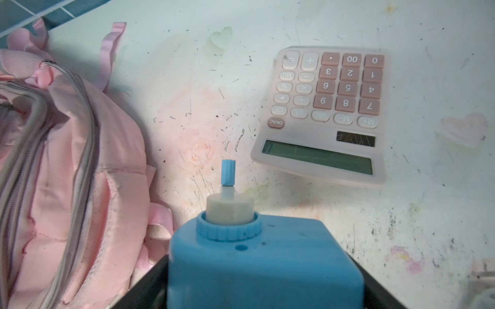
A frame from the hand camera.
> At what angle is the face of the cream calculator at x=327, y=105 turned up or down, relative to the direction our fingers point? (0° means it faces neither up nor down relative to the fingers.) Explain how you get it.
Normal (right, down, forward): x=-0.23, y=-0.32, z=-0.92
Fingers: x=0.01, y=-0.42, z=0.91
Result: Up by 44 degrees
